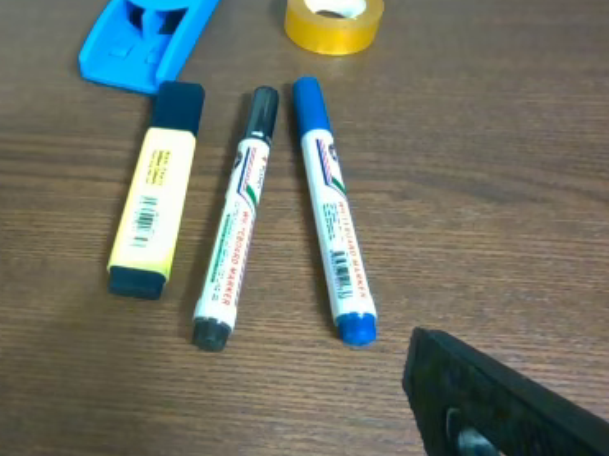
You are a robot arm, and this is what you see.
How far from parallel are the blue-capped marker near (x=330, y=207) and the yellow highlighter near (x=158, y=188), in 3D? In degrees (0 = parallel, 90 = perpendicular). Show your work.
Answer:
Ends: lower (x=359, y=345); upper (x=303, y=77)
Axis, upper to lower (right, down, forward): [0.13, 0.85, -0.51]
Other ends: upper (x=184, y=81); lower (x=132, y=297)
Other axis, lower to upper: [0.04, -0.84, 0.54]
Result: 10 degrees
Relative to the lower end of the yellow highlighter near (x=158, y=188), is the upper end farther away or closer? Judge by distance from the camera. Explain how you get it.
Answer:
Ends: upper (x=184, y=81); lower (x=132, y=297)
Axis, lower to upper (right, down, forward): [0.04, -0.84, 0.54]
Result: farther away
